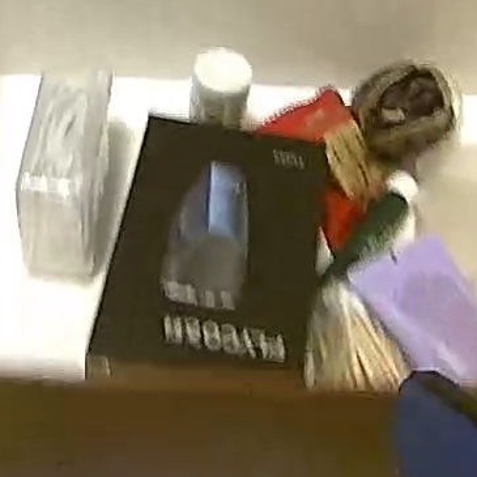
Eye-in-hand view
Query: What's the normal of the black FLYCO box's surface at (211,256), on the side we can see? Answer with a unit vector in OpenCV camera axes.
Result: [0.15, -0.62, -0.77]
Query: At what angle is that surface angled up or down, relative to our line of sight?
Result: 37 deg up
